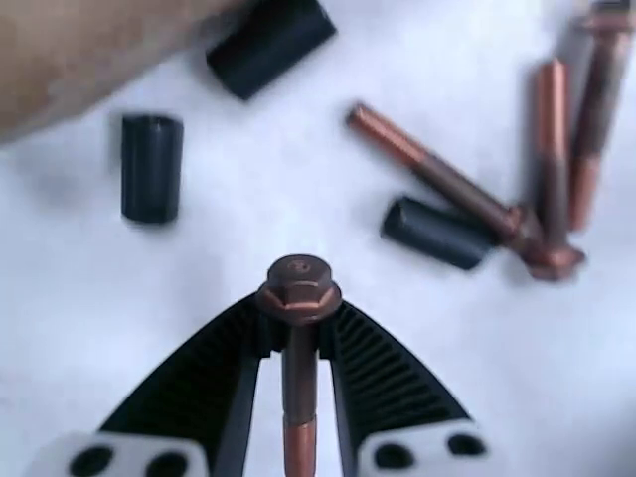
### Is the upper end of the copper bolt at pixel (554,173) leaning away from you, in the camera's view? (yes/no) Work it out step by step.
Ends: upper (548,60); lower (558,281)
Axis, lower to upper (right, down, forward): (-0.18, -0.95, -0.26)
Result: No

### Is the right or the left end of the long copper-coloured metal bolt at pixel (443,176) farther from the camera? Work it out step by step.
Ends: left (352,109); right (540,248)
Axis, right to left (right, down, forward): (-0.82, -0.54, -0.18)
Result: Right

